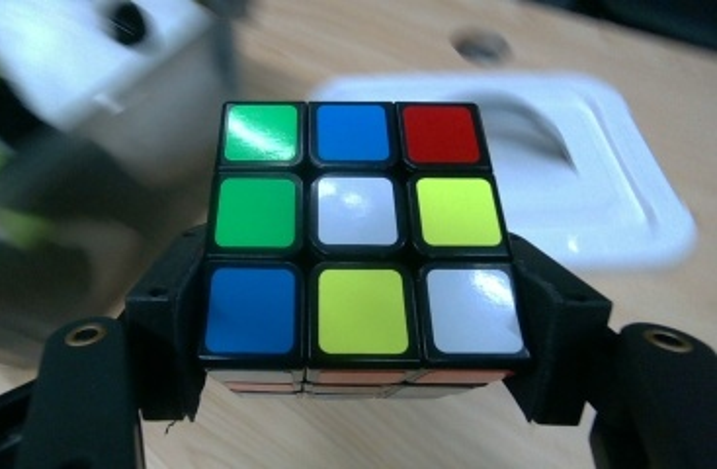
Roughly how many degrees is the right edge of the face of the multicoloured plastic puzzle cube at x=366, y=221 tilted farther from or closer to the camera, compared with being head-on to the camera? farther from the camera by 6°
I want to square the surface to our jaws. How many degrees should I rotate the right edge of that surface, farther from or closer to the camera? turn it farther from the camera by 3°
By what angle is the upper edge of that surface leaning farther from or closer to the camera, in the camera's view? farther from the camera by 27°
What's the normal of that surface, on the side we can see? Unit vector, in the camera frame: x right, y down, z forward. x=0.08, y=-0.42, z=-0.90
